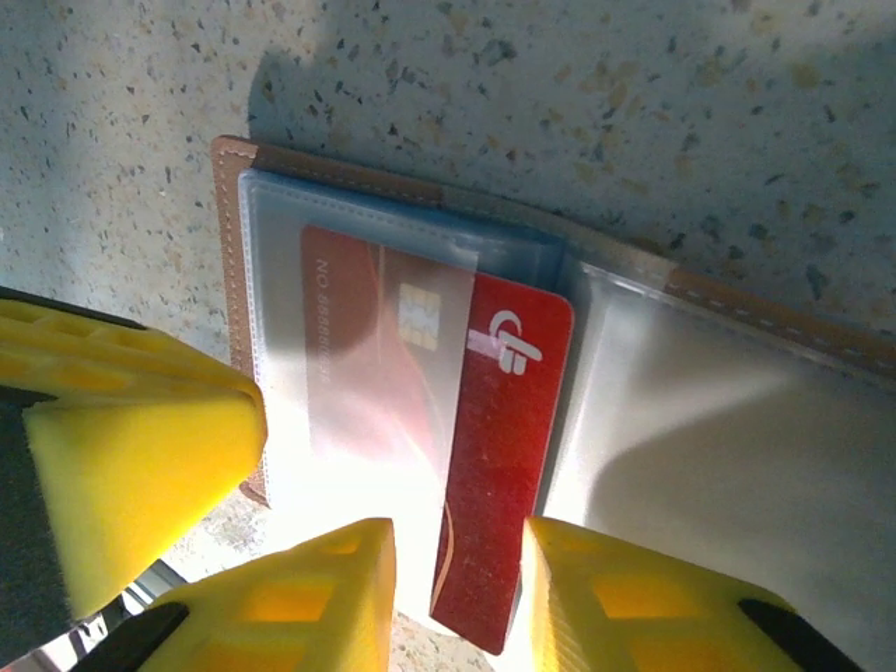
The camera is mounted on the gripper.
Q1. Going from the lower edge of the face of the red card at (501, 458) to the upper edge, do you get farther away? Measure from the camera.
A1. no

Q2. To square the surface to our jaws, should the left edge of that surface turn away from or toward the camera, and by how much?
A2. turn it 29° toward the camera

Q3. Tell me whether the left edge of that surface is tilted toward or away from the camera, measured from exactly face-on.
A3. away from the camera

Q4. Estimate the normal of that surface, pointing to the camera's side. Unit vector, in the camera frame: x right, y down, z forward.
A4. (-0.50, 0.35, -0.79)

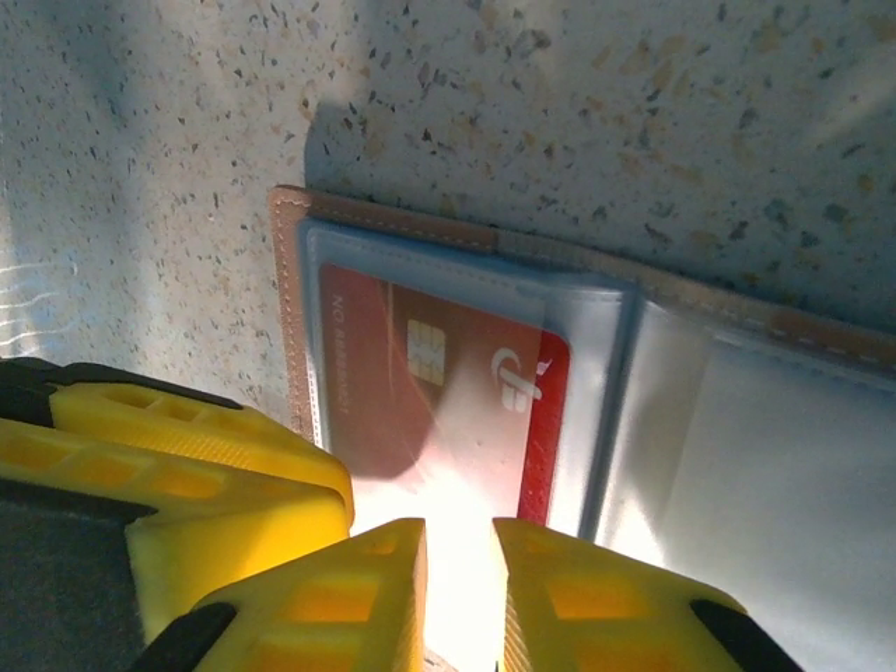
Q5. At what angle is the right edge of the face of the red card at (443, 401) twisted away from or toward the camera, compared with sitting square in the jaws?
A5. 37° toward the camera

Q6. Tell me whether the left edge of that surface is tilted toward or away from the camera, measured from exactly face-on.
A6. away from the camera

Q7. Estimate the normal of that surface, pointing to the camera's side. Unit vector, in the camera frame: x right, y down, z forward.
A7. (-0.61, 0.31, -0.72)

